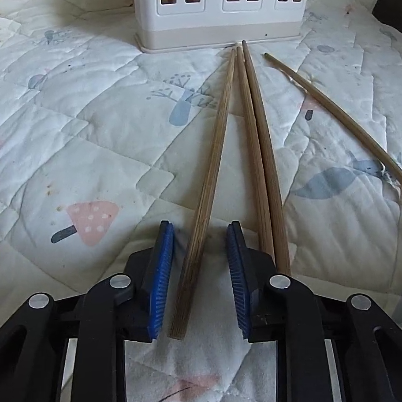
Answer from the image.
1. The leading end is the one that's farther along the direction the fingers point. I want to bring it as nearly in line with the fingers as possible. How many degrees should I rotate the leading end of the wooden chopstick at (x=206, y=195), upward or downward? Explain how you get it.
Ends: upper (x=235, y=50); lower (x=175, y=338)
Axis, lower to upper (right, down, forward): x=0.18, y=-0.83, z=0.53
Fingers: x=-0.01, y=-0.40, z=0.92
Result: turn it 34 degrees downward
